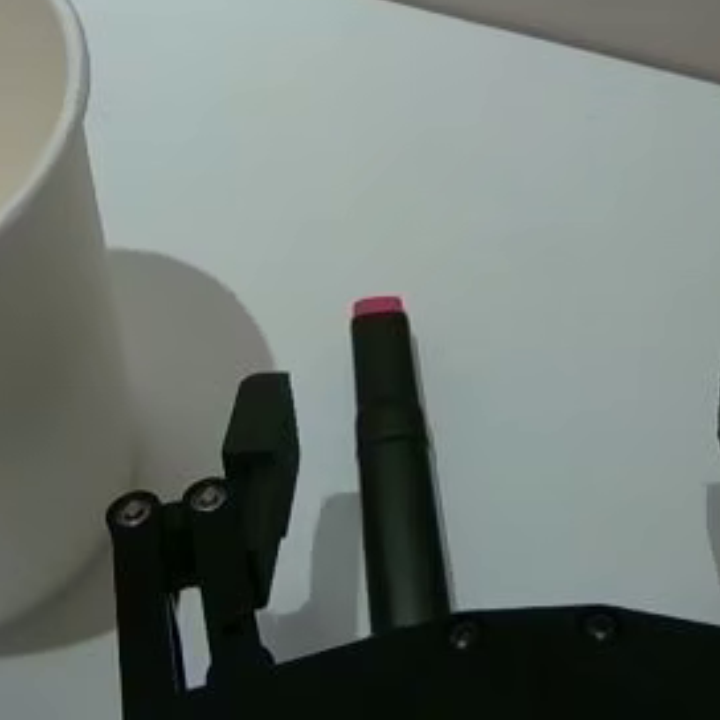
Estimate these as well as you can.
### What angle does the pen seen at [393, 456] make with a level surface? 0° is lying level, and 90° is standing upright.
3 deg.

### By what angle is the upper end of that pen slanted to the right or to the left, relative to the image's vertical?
Left by 6 deg.

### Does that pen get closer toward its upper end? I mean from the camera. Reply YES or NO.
NO

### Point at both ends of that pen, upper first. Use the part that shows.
[377, 298] and [411, 628]

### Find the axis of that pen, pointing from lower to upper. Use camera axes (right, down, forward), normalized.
[-0.09, -0.89, 0.45]

